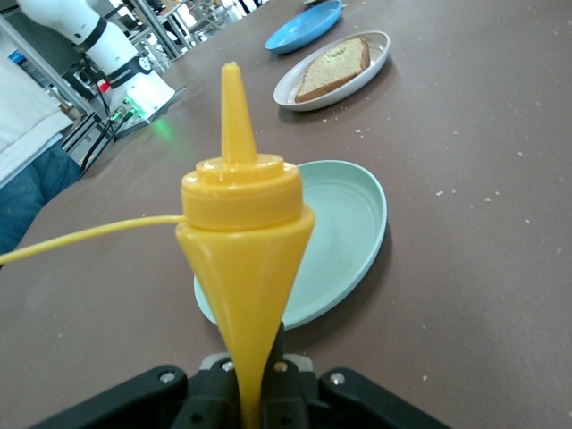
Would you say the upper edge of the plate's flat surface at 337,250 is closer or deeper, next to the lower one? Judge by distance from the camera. Deeper.
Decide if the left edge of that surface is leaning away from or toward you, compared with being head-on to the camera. Away.
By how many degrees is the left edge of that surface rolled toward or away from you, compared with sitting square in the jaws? Away by 30 degrees.
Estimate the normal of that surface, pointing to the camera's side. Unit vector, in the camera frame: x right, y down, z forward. [-0.51, -0.65, -0.56]
